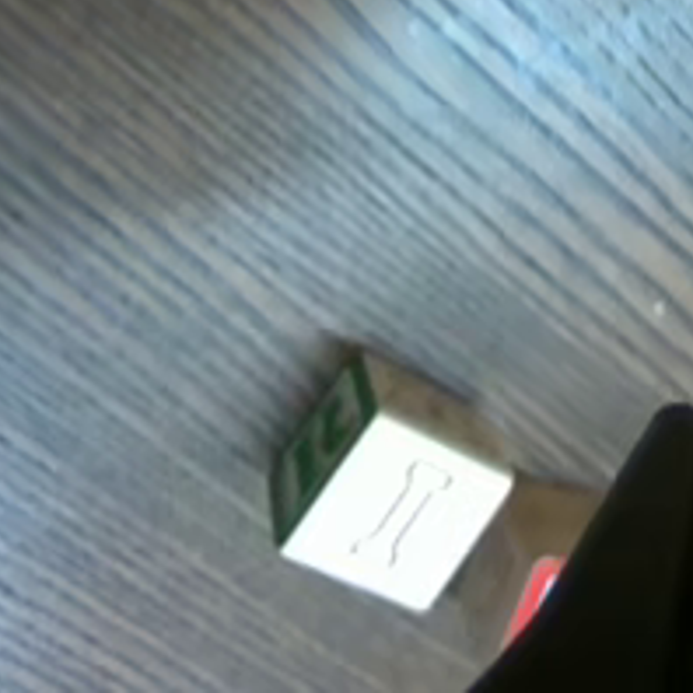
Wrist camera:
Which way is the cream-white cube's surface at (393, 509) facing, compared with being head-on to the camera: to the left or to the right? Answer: to the right
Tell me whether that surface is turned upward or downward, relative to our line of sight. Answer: downward
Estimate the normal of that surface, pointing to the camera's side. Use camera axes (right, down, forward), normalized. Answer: (0.13, 0.40, -0.91)
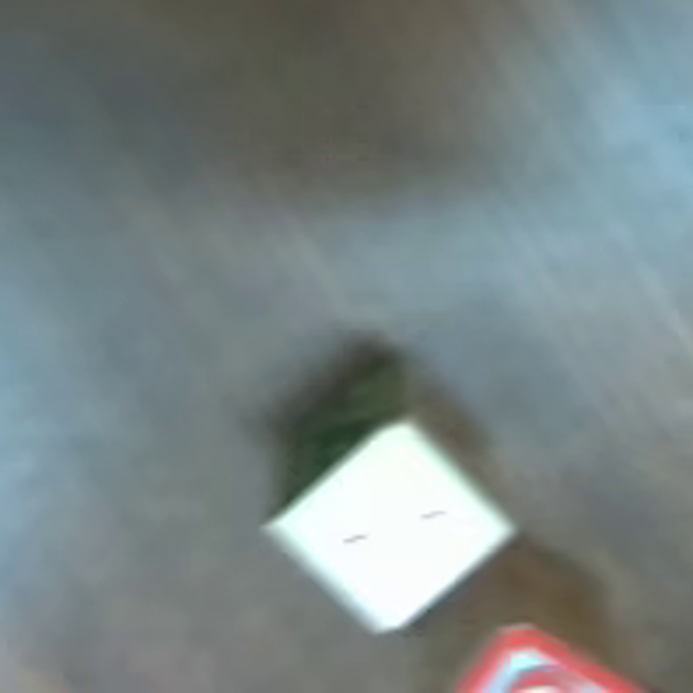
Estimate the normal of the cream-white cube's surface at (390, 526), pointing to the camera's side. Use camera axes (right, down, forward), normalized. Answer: (0.04, 0.39, -0.92)
